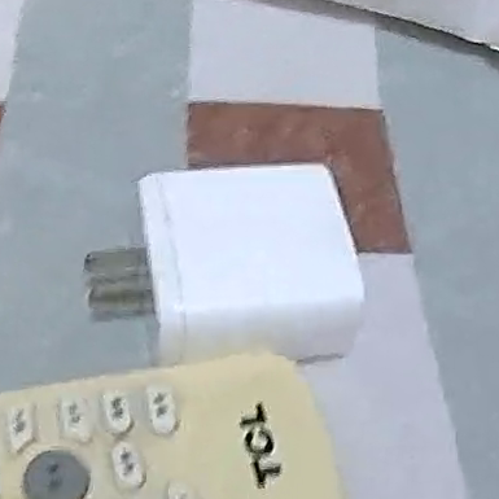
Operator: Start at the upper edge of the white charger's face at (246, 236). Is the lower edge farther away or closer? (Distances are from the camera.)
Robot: Closer
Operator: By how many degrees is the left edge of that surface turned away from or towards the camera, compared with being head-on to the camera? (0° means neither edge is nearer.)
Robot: Towards the camera by 9°
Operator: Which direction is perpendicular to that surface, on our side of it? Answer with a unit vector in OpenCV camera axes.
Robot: (0.13, -0.63, -0.76)
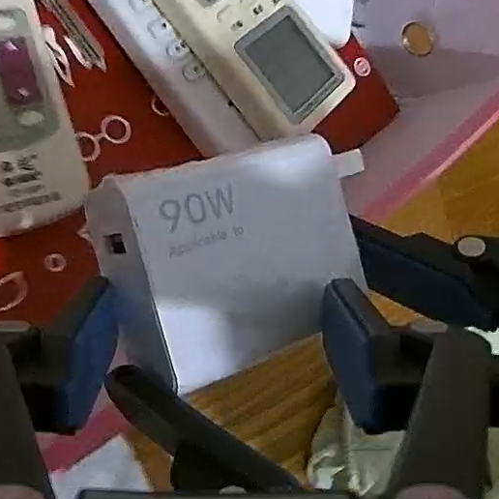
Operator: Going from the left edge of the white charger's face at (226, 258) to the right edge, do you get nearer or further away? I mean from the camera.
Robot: Further away
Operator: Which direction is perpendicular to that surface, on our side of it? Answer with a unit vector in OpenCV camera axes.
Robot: (0.47, -0.06, -0.88)
